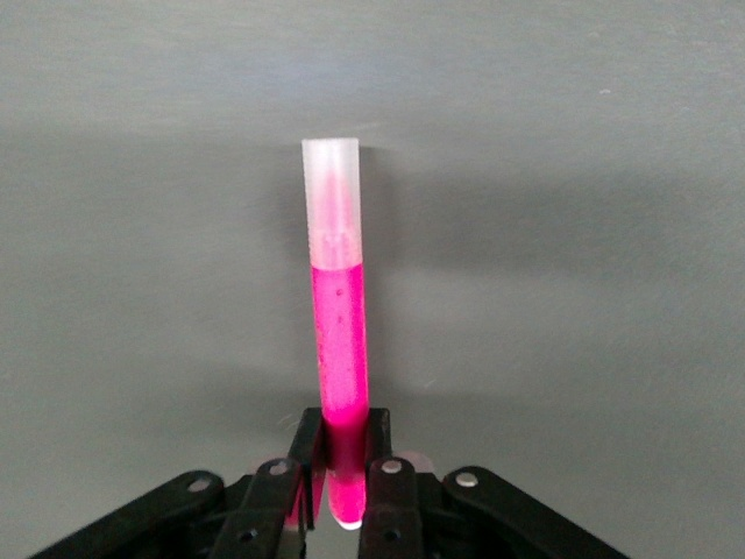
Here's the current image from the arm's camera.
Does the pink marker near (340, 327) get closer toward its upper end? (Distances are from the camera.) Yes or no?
yes
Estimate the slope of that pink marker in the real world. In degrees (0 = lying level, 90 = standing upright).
7 deg
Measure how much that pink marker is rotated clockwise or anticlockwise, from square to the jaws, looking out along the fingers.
0 deg
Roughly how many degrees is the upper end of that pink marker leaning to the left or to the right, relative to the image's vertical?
left by 3 deg
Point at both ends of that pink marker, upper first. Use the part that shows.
(331, 139) and (350, 529)
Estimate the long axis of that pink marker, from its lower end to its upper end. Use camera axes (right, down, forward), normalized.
[-0.03, -0.97, -0.23]
